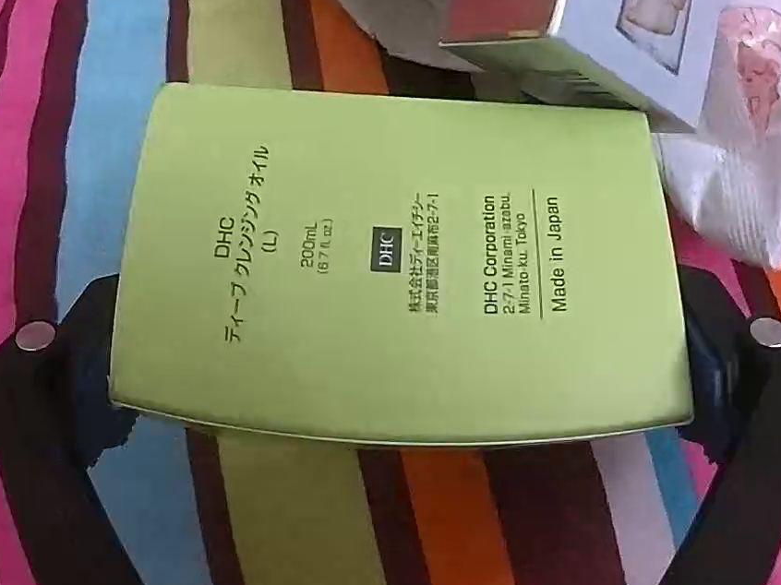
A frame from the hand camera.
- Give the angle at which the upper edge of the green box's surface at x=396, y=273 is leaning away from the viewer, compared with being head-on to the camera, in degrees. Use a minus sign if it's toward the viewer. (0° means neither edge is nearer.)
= 15
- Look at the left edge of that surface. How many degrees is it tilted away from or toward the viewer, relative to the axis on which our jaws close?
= 2° toward.
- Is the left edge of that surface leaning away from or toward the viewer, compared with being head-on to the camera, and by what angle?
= 2° toward.
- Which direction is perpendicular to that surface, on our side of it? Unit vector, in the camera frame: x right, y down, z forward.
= (0.03, -0.23, -0.97)
